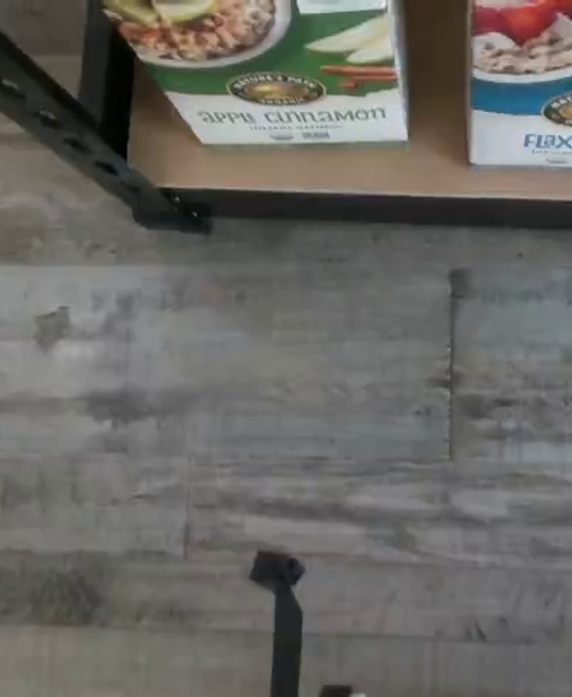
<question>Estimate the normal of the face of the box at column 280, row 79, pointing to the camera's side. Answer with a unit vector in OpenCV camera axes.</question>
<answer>(-0.01, 0.99, -0.16)</answer>
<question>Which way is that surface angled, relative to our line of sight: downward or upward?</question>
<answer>down</answer>
